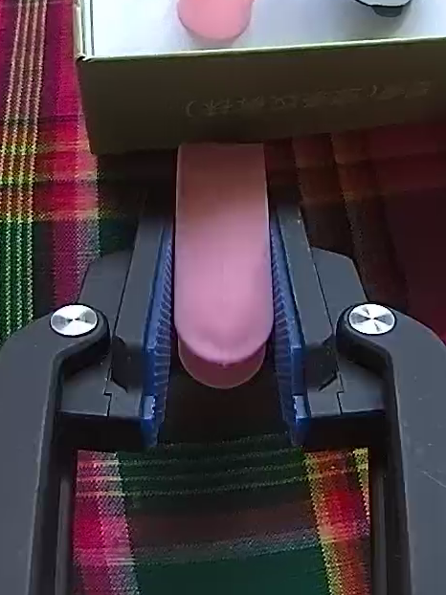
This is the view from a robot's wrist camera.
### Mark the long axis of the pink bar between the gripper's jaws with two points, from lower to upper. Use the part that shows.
(x=224, y=388) and (x=220, y=143)

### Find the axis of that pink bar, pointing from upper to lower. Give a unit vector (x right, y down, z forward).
[0.01, 0.92, -0.39]

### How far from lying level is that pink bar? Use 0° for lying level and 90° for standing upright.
8 degrees

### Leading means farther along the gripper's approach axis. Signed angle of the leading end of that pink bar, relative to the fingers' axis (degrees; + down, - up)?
-28

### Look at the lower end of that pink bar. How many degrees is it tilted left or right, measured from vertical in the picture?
Right by 1 degree

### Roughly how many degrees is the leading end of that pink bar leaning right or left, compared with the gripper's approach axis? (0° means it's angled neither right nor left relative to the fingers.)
0 degrees

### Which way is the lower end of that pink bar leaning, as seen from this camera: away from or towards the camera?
Towards

